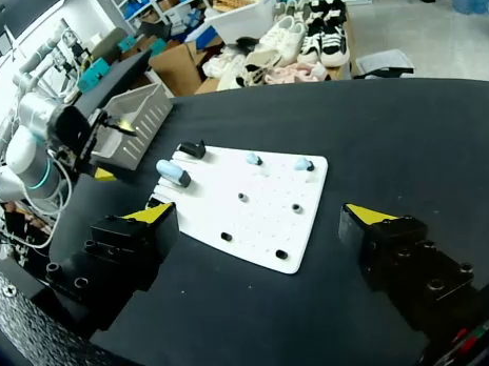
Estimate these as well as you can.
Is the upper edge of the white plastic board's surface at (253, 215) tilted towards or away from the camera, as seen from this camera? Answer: Away.
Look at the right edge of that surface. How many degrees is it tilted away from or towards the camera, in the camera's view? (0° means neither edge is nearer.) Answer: Towards by 26 degrees.
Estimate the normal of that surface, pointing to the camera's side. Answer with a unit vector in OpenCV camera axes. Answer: x=-0.44, y=-0.44, z=-0.78
